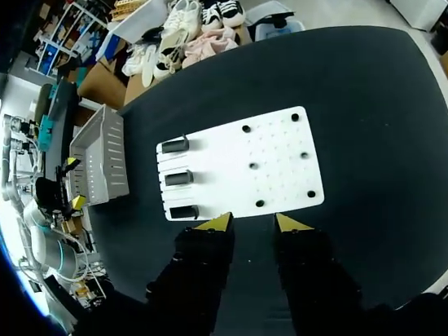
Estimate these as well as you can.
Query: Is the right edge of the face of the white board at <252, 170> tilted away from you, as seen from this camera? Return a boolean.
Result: false
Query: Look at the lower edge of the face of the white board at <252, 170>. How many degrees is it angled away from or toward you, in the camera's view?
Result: 0 deg
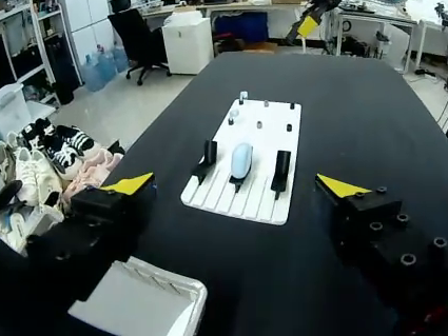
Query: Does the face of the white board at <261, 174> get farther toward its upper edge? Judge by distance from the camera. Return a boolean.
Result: true
